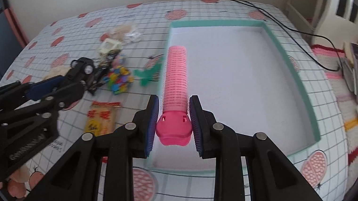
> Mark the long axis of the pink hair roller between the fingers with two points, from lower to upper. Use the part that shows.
(173, 146) and (176, 45)
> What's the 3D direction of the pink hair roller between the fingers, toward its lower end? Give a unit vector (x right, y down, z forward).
x=-0.01, y=0.87, z=-0.49
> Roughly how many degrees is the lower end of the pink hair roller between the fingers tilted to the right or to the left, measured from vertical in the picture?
2 degrees left
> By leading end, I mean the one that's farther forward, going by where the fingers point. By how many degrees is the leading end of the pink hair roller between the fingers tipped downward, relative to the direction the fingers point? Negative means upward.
-30
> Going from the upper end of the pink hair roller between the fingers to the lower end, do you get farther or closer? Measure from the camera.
closer
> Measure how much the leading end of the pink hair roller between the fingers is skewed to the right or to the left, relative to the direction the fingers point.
2 degrees right
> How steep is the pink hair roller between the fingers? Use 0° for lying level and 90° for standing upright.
1 degree
